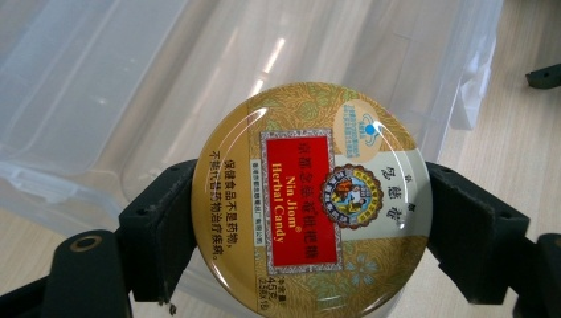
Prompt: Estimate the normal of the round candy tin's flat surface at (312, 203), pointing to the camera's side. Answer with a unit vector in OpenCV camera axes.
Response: [0.00, -0.07, -1.00]

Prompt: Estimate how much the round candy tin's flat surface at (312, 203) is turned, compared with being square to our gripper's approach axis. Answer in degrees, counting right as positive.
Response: 0

